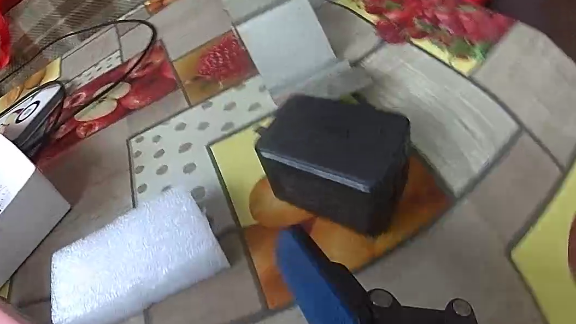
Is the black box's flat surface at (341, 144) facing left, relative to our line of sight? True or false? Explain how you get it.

Normal (right, down, forward): (-0.23, -0.63, -0.74)
Result: true

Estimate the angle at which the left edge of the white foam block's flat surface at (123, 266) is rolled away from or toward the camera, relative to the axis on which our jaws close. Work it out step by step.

Normal (right, down, forward): (-0.18, -0.63, -0.76)
Line between the fingertips: (0.90, -0.02, 0.44)
Result: away by 29 degrees

